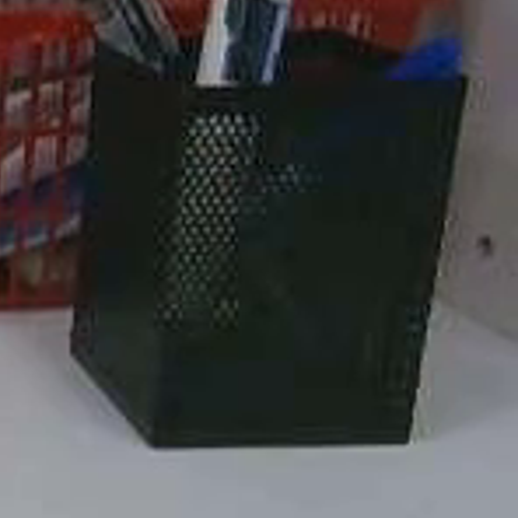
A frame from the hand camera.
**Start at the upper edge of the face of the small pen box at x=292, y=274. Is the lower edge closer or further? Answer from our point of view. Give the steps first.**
Normal (right, down, forward): (0.41, 0.32, -0.86)
Result: further

